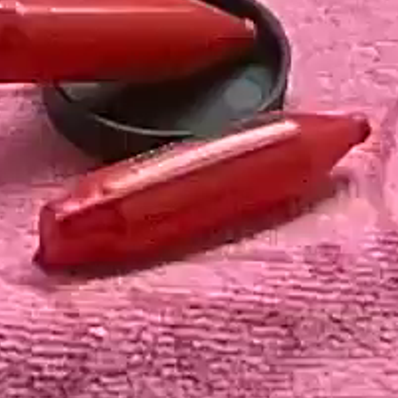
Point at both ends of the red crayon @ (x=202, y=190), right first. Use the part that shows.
(x=371, y=131) and (x=33, y=247)
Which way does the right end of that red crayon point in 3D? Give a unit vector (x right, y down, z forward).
x=0.87, y=-0.30, z=0.39
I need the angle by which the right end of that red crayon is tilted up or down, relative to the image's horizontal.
19 degrees up
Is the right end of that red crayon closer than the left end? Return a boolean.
false
